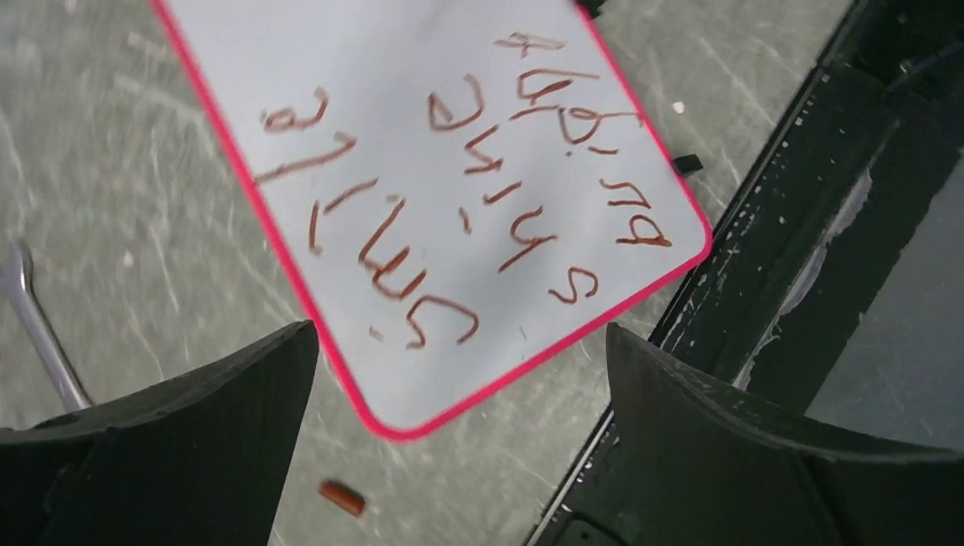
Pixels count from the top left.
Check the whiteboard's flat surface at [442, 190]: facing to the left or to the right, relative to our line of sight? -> To the right.
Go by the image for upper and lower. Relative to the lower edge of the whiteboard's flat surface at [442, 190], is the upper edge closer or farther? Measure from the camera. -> Farther.
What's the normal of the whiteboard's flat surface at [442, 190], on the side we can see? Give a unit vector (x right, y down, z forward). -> [0.37, -0.28, -0.89]
